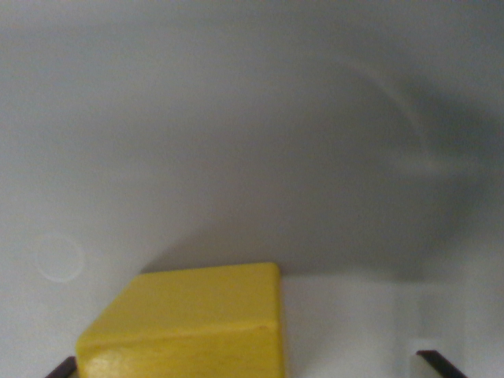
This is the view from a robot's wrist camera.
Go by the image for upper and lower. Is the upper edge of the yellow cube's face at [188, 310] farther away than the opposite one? yep
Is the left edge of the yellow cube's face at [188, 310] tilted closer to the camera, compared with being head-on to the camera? nope
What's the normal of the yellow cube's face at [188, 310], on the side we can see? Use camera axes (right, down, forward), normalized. [-0.11, -0.98, -0.16]
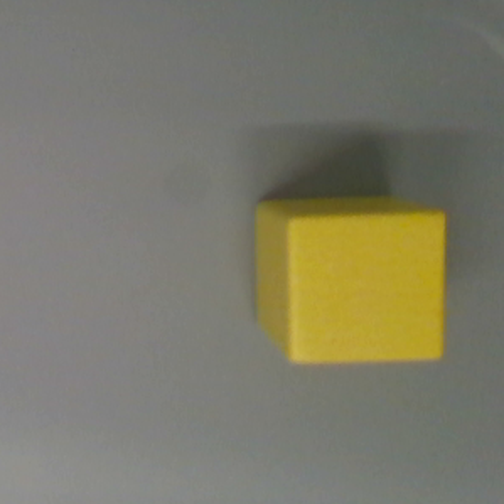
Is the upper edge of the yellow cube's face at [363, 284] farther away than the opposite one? nope
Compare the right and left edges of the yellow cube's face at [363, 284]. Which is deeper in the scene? right
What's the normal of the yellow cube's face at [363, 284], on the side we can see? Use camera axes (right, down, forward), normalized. [0.21, 0.14, -0.97]
